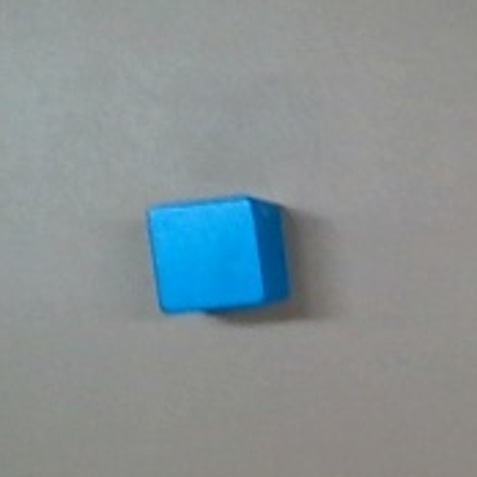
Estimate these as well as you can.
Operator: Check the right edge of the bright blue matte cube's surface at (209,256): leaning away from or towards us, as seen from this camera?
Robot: towards
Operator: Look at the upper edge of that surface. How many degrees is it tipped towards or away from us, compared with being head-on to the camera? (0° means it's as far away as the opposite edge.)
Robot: 0 degrees
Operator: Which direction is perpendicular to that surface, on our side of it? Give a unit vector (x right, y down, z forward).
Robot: x=-0.26, y=-0.02, z=-0.97
